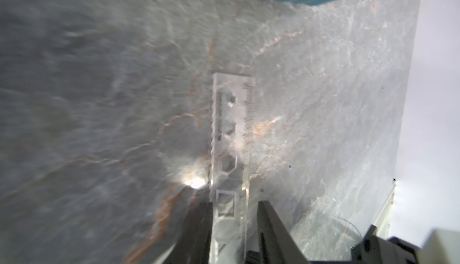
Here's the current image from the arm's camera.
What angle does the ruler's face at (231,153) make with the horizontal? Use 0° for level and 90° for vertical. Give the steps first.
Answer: Normal (right, down, forward): x=0.57, y=0.19, z=-0.80
Up: x=0.57, y=0.20, z=-0.80
Result: 1 deg.
